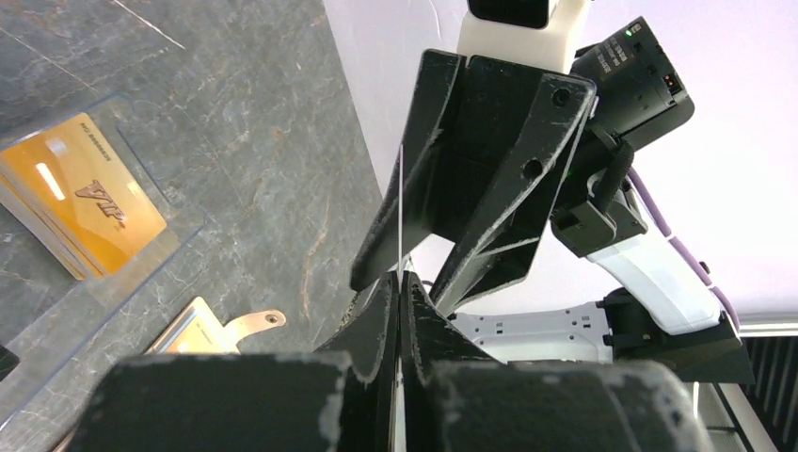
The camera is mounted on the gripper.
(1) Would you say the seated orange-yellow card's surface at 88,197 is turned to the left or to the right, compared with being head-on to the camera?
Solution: To the right
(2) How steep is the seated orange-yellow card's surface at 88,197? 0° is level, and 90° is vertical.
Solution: 1 deg
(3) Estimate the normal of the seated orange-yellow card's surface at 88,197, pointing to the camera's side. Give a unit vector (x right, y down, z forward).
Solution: x=0.94, y=-0.11, z=-0.33
